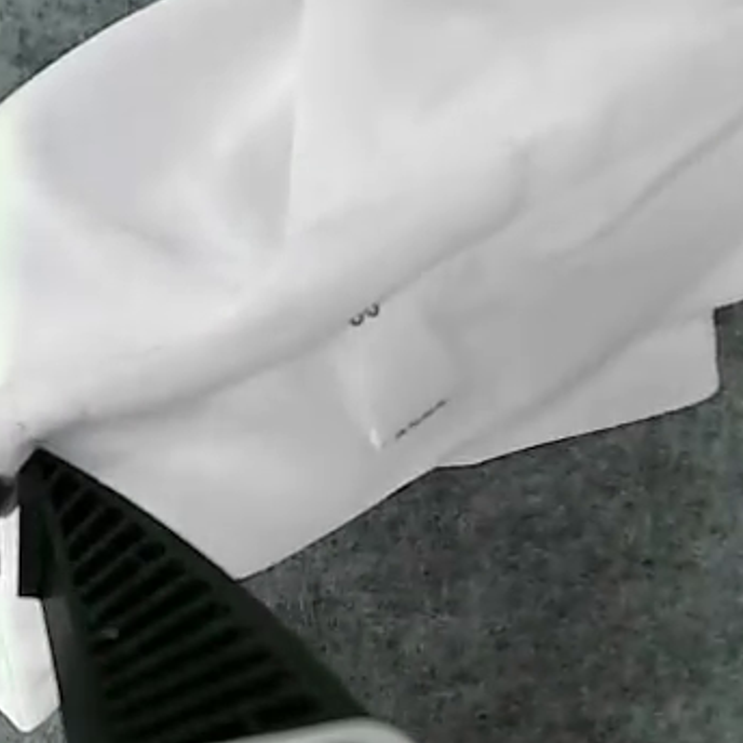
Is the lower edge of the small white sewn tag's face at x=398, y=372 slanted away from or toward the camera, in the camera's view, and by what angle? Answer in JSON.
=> {"direction": "away", "degrees": 28}
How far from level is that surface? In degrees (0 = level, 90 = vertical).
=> 12°
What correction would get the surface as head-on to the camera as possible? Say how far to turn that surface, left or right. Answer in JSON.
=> {"turn": "left", "degrees": 25}
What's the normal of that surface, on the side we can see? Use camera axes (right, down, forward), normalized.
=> (0.36, 0.44, -0.82)
